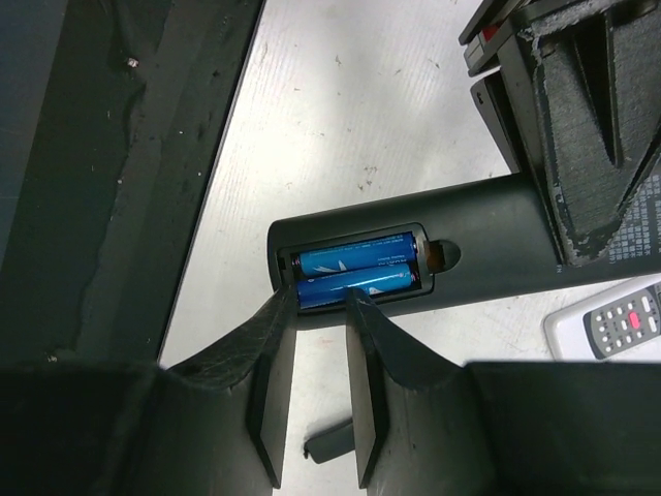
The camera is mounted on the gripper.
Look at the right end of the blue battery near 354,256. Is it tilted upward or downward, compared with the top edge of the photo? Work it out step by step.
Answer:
Ends: right 416,246; left 294,266
Result: upward
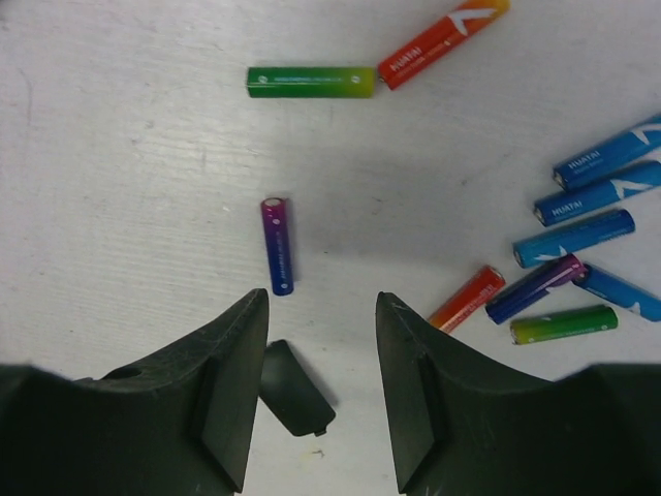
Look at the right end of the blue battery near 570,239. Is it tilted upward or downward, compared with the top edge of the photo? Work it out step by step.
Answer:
Ends: right 633,219; left 515,258
Result: upward
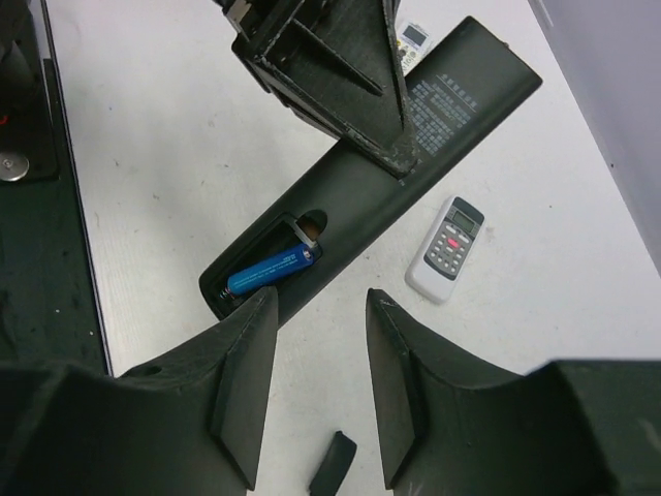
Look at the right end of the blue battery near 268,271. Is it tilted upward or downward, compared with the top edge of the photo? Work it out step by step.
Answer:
Ends: right 312,252; left 223,291
Result: upward
